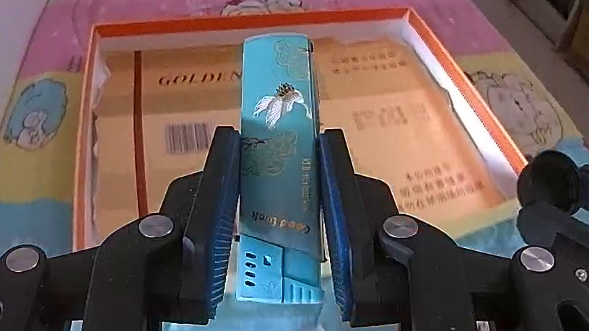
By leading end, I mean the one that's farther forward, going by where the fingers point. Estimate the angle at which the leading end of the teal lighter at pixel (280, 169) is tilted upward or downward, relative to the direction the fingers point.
40 degrees upward
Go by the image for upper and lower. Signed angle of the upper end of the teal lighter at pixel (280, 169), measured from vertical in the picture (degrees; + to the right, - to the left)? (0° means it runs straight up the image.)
-2
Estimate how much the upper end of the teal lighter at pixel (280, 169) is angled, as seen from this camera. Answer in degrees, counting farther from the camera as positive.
18
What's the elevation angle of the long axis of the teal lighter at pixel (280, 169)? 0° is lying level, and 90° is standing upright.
20 degrees
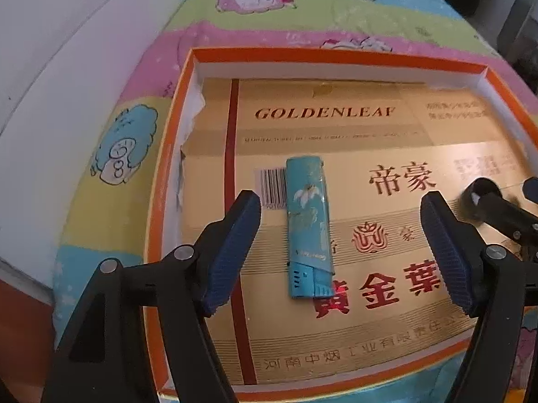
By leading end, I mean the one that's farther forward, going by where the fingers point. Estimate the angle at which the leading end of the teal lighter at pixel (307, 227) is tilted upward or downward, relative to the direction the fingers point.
35 degrees upward
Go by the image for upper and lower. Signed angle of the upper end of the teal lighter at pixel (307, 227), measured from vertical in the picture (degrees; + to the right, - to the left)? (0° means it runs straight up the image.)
-3
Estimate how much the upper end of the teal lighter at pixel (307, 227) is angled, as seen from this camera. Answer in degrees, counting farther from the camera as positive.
20
